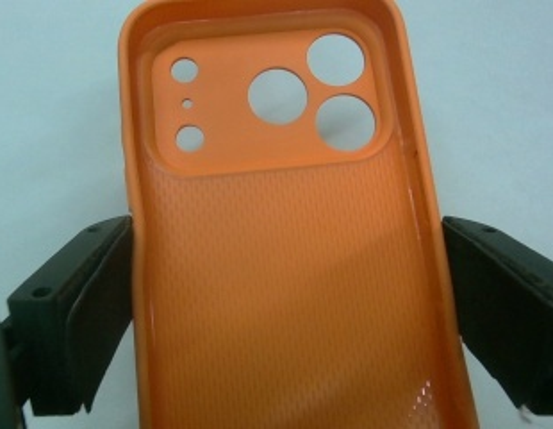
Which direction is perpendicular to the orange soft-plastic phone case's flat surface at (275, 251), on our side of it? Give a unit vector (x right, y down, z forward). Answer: (0.04, -0.17, -0.98)
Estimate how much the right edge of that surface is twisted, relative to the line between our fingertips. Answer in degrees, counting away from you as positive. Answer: -2
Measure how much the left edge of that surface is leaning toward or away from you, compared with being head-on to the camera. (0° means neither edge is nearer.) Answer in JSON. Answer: {"direction": "toward", "degrees": 2}
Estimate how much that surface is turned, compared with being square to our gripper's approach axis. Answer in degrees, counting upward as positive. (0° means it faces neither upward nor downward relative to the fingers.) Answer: 27
